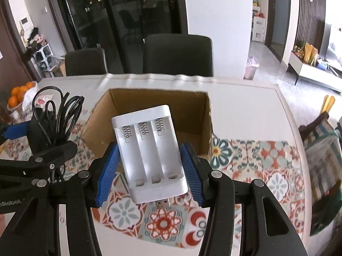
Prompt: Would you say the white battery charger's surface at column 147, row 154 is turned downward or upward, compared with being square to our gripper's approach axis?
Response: Upward.

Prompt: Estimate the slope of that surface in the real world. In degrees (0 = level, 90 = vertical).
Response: 28°.

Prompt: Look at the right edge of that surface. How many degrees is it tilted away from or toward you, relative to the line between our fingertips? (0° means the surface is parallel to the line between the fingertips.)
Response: 3° toward me.

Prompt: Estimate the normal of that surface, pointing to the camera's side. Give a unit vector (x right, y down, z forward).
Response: (0.09, -0.18, -0.98)

